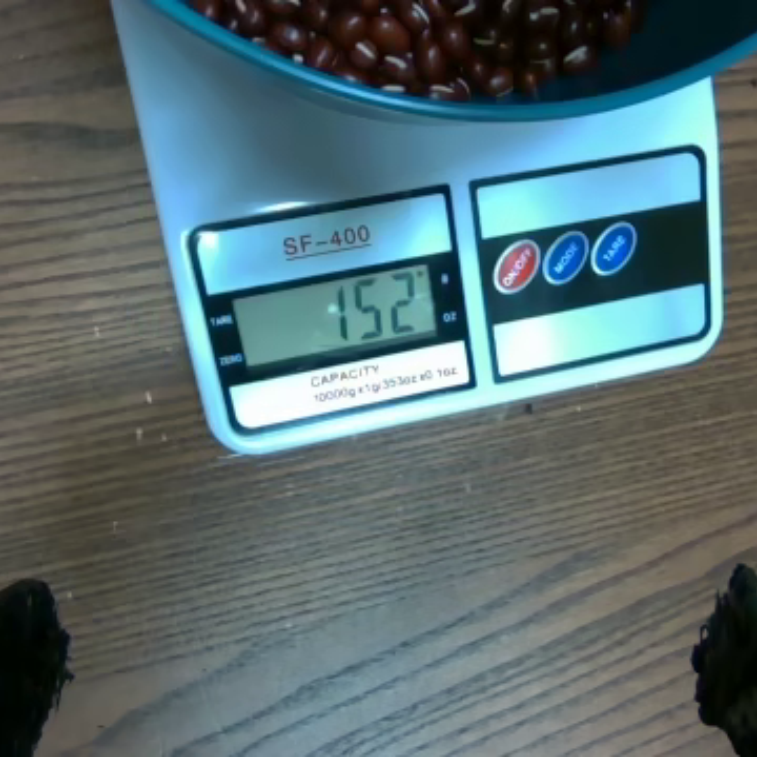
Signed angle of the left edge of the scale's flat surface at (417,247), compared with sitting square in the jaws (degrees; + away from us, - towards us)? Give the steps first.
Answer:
Normal (right, down, forward): [0.14, 0.21, -0.97]
Line between the fingertips: [1.00, 0.01, -0.03]
Result: -10
